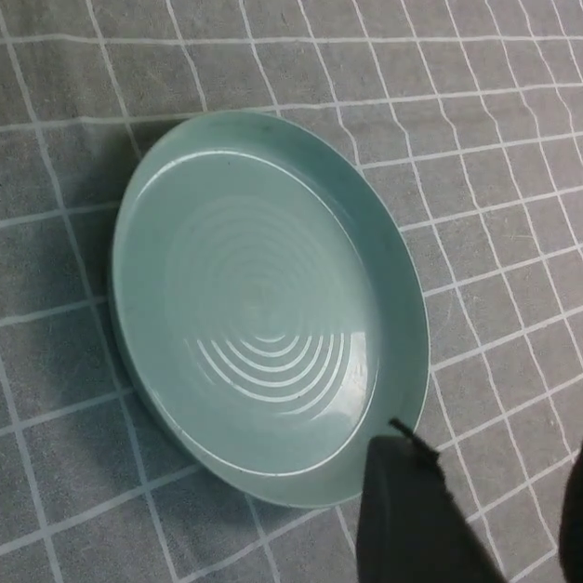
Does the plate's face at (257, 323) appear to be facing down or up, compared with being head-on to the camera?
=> up
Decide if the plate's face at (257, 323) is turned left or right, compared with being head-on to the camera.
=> right
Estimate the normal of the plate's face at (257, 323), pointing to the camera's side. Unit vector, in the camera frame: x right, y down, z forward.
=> (0.70, -0.25, -0.67)
